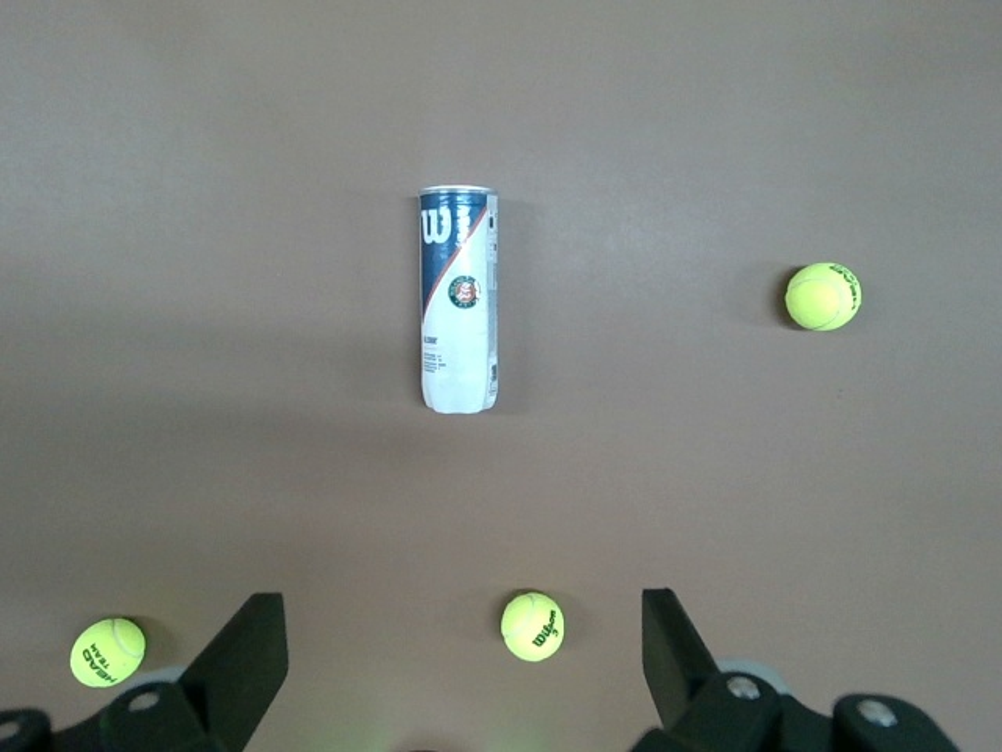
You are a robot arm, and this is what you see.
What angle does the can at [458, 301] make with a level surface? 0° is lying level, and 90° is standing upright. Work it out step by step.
Ends: lower [461, 413]; upper [455, 185]
Axis, upper to lower (right, down, forward): [0.01, 0.98, 0.19]
Up: [0.01, 0.17, -0.99]
Result: 1 degree
